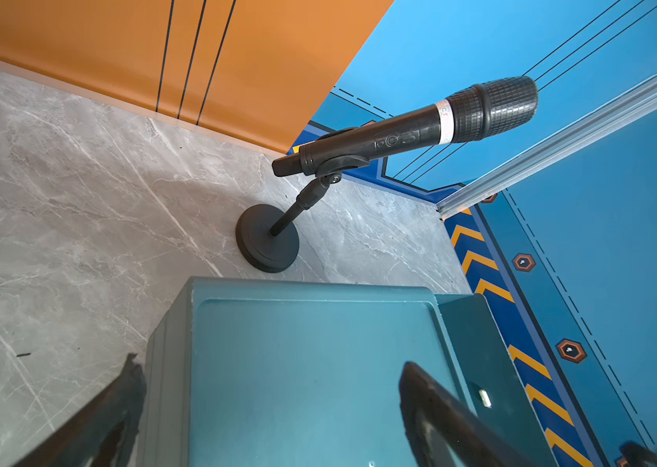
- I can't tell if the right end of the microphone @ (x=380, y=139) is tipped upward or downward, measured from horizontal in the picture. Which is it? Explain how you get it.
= Ends: right (x=538, y=95); left (x=273, y=169)
Result: Up
